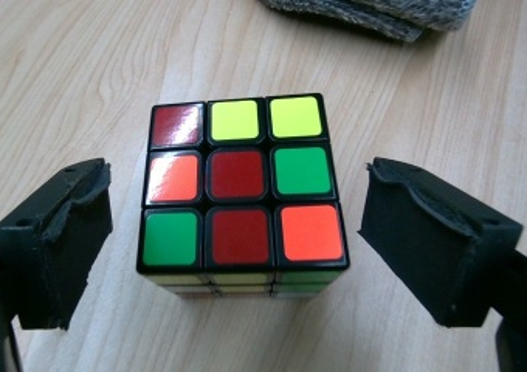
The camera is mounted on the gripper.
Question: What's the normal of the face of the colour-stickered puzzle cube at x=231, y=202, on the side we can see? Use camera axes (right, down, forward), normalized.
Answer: (0.00, -0.37, -0.93)

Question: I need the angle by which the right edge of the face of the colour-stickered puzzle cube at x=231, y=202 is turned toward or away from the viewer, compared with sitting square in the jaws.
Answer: Toward by 8°

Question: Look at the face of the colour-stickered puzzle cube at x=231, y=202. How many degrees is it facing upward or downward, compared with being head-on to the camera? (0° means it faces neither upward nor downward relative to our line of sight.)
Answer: Up by 19°

